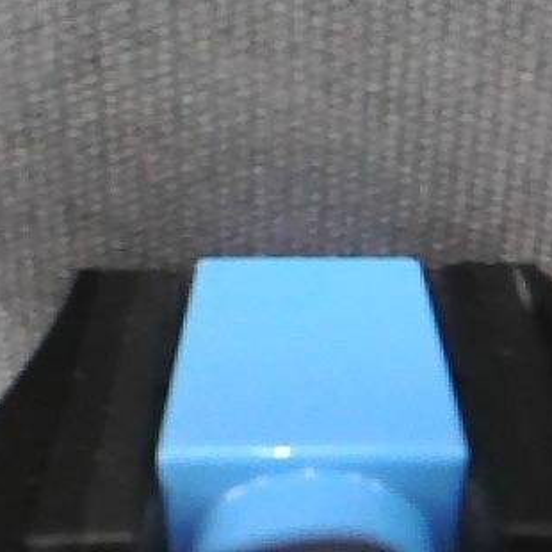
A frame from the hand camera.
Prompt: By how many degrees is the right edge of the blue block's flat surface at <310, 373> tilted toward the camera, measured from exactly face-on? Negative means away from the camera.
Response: -4

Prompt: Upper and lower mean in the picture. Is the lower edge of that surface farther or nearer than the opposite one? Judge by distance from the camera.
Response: Nearer

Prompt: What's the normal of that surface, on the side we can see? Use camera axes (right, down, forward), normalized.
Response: x=0.02, y=-0.83, z=-0.56

